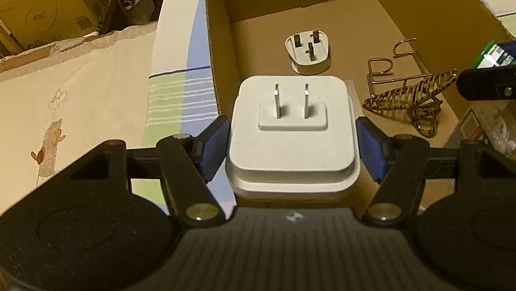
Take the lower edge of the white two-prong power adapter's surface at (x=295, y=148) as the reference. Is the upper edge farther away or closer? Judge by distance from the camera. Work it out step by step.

Normal (right, down, forward): [-0.10, -0.48, -0.87]
Result: farther away

